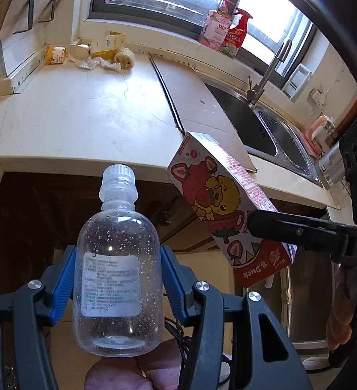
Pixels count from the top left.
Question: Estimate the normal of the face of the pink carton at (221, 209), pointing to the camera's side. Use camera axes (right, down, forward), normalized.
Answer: (-0.68, 0.14, -0.72)

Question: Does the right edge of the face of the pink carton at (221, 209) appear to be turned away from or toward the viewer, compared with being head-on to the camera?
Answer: Toward

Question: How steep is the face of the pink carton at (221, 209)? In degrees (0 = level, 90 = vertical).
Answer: 78°

